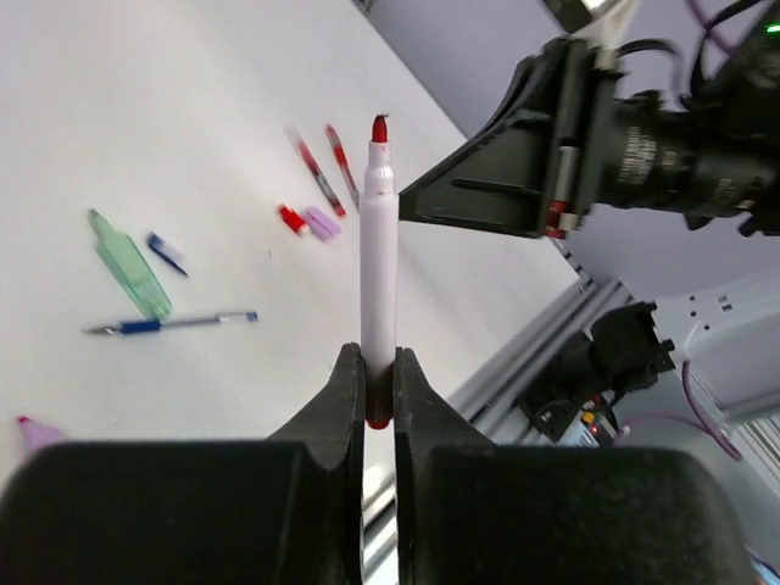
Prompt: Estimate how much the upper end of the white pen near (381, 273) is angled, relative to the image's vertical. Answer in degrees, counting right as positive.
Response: 0

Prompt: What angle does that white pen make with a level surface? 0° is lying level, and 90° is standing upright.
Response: 42 deg.

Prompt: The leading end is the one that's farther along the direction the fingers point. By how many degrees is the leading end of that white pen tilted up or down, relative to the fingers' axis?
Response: Up by 56 deg.

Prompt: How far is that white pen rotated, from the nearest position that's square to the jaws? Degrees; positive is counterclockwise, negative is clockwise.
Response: 0

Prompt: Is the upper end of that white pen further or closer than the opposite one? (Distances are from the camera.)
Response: Closer.

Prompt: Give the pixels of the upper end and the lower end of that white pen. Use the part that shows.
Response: (381, 115) and (380, 428)

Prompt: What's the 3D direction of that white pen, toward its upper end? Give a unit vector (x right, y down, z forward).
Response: x=0.01, y=-0.96, z=-0.26

